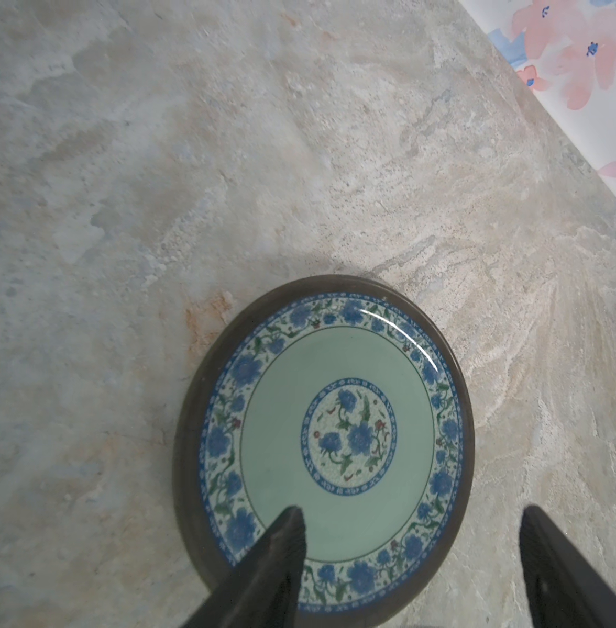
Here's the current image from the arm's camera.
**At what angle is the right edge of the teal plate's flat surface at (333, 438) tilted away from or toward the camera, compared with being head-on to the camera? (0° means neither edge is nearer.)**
25 deg away.

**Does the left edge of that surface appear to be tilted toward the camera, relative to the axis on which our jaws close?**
Yes.

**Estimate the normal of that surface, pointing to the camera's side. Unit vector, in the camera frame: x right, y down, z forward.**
(0.36, -0.23, -0.90)

